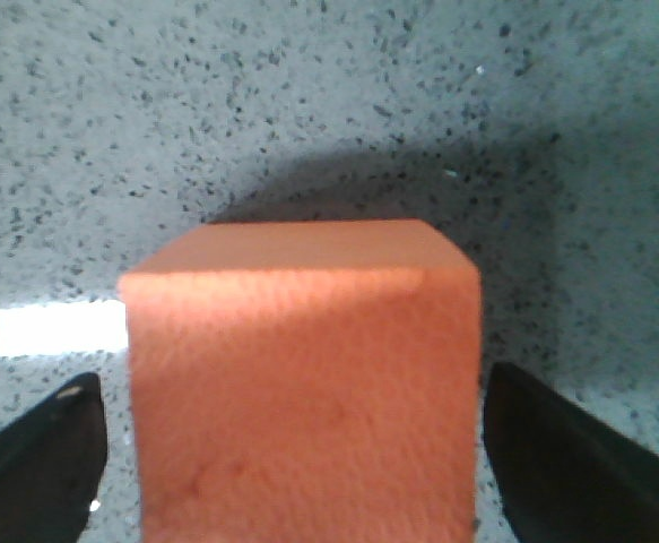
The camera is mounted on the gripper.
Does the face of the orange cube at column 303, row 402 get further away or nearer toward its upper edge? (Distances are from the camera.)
nearer
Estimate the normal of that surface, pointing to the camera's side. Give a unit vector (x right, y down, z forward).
[0.01, 0.18, -0.98]
